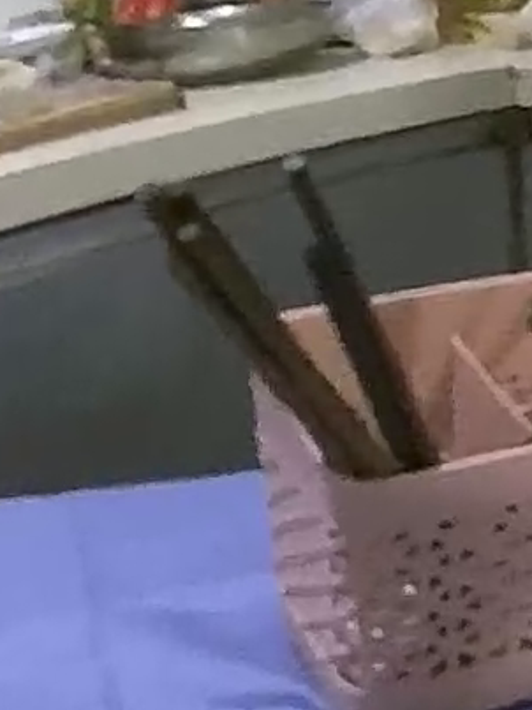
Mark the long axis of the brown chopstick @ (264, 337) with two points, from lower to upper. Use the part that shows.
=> (373, 486) and (151, 190)
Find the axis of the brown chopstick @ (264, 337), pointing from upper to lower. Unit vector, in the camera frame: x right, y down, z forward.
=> [0.42, 0.55, 0.73]
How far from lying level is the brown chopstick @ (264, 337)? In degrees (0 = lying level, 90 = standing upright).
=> 55°.
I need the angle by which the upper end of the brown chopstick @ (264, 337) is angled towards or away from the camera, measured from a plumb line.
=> Towards by 28°.
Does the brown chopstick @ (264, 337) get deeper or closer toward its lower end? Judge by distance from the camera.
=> Deeper.
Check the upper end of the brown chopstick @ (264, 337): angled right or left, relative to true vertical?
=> Left.
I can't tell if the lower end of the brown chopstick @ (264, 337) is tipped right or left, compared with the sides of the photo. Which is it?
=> Right.
